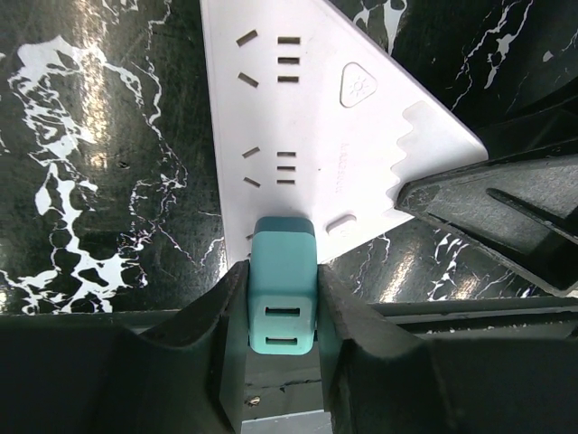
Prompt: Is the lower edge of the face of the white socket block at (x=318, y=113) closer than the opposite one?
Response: No.

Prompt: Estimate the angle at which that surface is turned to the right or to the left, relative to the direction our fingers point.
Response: To the right by 5 degrees.

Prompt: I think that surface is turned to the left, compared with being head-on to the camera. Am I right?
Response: No.

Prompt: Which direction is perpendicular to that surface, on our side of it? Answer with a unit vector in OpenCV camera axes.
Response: (0.07, 0.56, -0.82)

